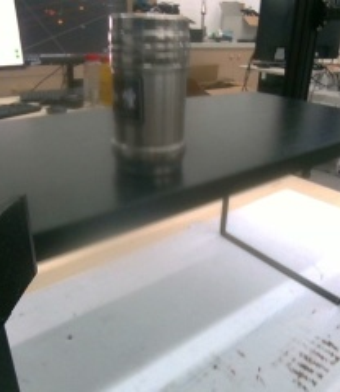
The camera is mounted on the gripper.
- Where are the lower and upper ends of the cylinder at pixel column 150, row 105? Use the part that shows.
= column 149, row 188 and column 150, row 13
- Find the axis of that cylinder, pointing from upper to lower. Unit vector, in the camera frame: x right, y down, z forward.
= (-0.03, 0.91, 0.41)
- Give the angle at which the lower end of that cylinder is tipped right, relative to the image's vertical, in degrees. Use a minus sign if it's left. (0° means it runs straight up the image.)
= 0
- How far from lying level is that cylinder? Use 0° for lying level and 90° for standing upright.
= 88°
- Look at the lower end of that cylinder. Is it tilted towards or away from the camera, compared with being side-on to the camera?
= away
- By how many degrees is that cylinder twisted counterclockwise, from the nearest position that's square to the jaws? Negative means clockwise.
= -1
